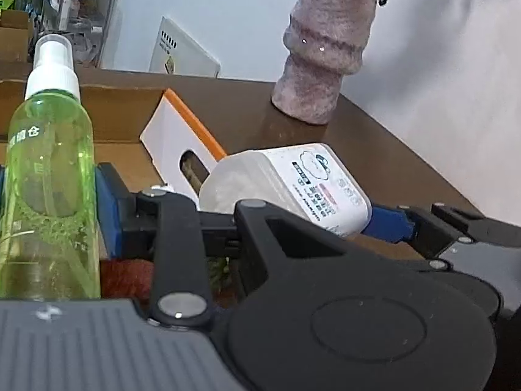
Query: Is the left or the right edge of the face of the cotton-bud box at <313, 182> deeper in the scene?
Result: the right edge
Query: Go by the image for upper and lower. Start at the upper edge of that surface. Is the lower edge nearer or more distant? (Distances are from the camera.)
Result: nearer
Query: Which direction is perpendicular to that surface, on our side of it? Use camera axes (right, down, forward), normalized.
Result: x=0.55, y=-0.60, z=-0.58
